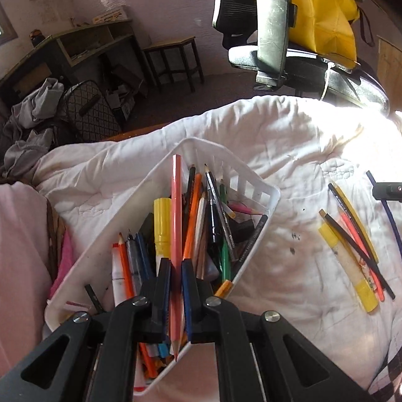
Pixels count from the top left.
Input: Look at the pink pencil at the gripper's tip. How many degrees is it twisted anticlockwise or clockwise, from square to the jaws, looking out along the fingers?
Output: 0°
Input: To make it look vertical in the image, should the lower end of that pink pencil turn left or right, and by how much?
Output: 0°
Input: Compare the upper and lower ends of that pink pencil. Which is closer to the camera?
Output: Lower
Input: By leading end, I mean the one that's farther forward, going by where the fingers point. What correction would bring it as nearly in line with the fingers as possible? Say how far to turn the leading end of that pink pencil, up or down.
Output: Turn it down by 55°
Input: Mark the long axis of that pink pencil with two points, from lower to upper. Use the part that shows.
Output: column 175, row 360 and column 176, row 154
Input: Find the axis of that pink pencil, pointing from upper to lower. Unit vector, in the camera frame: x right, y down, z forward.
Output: (0.04, 0.92, -0.39)
